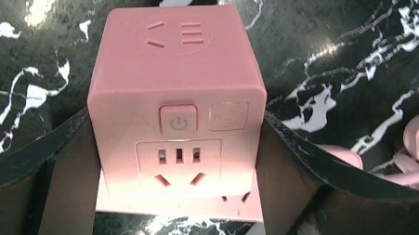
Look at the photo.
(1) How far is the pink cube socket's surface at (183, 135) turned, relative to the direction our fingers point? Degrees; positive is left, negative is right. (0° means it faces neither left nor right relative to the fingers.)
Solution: -3
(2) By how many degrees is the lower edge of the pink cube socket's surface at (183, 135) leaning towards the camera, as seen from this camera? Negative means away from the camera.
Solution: -42
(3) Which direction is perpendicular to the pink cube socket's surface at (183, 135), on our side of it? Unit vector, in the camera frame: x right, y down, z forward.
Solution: (0.10, 0.63, -0.77)
